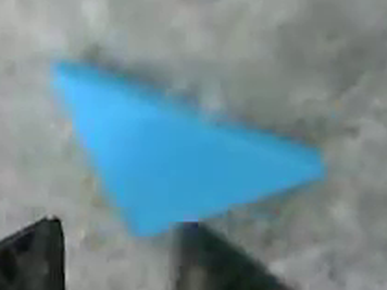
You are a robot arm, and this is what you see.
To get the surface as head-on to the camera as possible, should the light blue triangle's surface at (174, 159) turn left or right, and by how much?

Turn it left by 5°

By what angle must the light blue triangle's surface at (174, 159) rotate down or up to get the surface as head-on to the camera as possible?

Turn it up by 26°

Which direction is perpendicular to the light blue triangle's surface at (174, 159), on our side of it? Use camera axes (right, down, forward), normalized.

(0.10, 0.43, -0.90)

